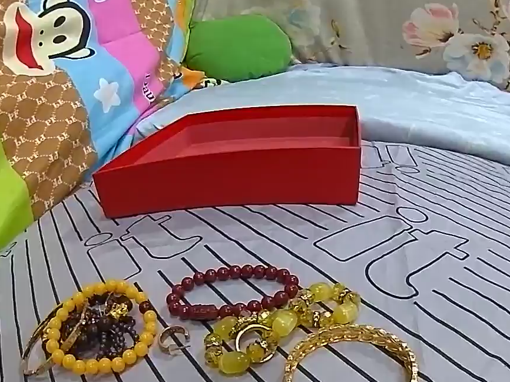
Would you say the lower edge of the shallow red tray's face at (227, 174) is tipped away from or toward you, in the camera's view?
Away.
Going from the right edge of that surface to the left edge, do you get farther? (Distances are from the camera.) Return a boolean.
True
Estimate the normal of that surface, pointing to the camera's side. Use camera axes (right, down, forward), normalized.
x=-0.20, y=0.41, z=-0.89
